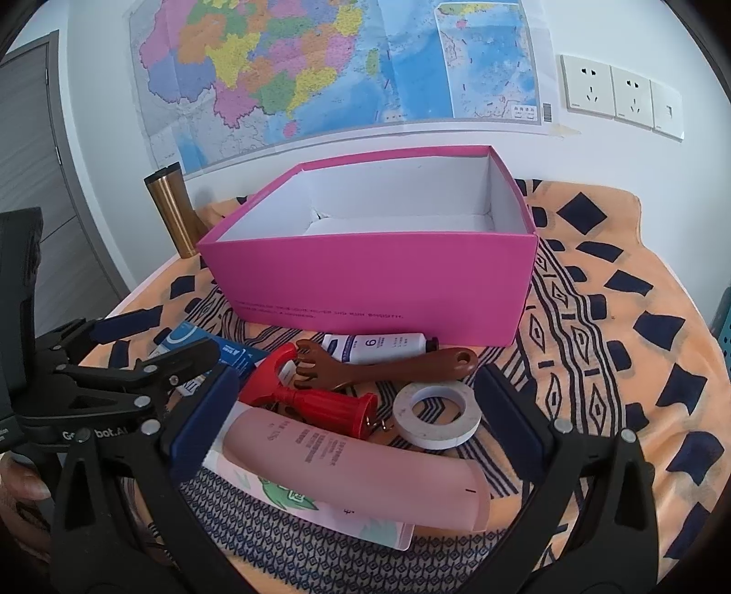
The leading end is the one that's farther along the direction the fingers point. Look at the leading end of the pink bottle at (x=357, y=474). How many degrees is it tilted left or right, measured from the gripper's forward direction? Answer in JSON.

{"direction": "left", "degrees": 71}

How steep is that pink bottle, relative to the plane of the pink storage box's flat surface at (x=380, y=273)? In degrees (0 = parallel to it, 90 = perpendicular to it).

1 deg

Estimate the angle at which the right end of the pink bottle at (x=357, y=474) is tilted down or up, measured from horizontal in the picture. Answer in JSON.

{"direction": "down", "degrees": 16}

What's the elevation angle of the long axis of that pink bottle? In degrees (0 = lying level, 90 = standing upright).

9 deg

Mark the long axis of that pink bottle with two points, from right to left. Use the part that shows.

(x=493, y=499) and (x=227, y=422)

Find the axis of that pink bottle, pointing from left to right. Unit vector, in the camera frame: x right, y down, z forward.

[0.95, 0.18, -0.24]

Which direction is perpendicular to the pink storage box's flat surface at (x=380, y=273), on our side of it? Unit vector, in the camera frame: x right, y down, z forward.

[-0.27, 0.67, -0.69]

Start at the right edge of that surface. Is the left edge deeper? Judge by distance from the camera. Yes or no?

yes

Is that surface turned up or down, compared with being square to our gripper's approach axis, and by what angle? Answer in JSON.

{"direction": "down", "degrees": 28}

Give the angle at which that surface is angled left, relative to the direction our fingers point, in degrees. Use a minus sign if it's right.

20

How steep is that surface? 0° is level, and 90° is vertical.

88 deg

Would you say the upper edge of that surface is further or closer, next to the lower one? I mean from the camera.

closer

